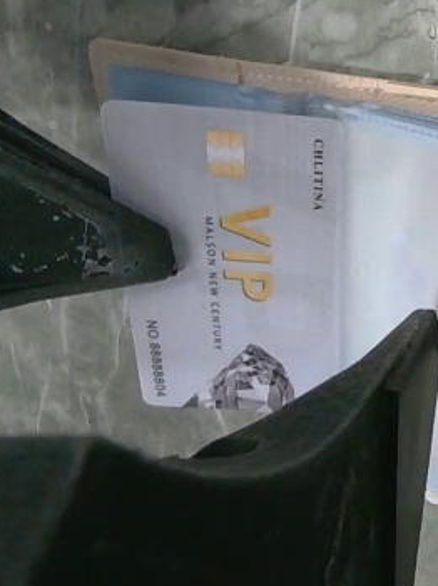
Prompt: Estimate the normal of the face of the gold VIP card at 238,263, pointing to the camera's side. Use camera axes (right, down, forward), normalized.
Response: x=-0.38, y=0.46, z=-0.80

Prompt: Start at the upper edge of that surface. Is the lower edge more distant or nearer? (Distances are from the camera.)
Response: More distant

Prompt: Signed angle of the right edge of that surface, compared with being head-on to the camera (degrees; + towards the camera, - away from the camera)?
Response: 24

